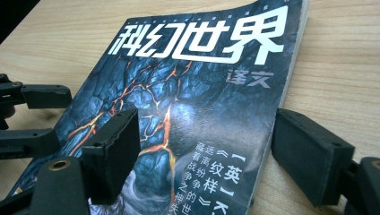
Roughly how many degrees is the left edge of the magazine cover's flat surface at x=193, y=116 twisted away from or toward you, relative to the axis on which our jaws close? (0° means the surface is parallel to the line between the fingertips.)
25° away from me.
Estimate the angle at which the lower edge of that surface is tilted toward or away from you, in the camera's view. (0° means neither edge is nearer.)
27° toward me.
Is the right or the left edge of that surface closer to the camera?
The right edge.
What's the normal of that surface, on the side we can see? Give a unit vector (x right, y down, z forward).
(-0.41, -0.45, -0.80)
